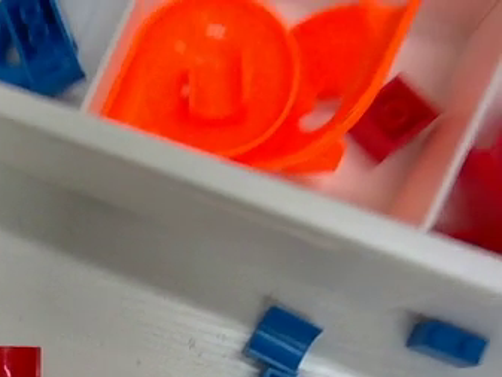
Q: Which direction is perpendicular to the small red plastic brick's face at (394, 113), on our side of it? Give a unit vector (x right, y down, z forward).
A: (0.12, -0.26, -0.96)
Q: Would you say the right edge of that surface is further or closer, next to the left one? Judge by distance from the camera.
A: further
